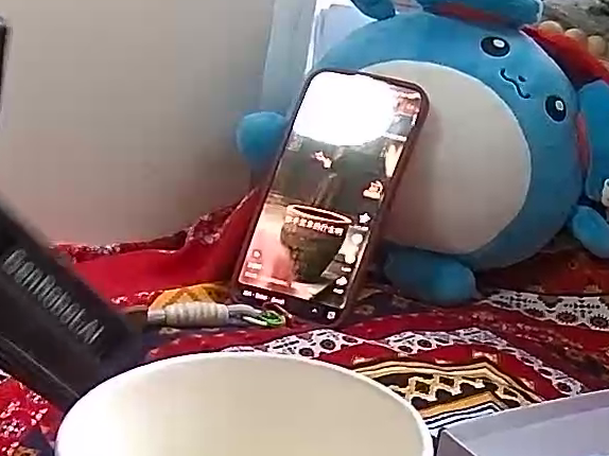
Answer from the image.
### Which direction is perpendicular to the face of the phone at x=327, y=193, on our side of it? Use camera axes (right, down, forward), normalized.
x=-0.29, y=-0.22, z=-0.93

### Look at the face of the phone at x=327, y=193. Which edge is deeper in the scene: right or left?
The left edge

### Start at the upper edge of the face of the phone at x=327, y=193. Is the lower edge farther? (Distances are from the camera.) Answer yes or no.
No

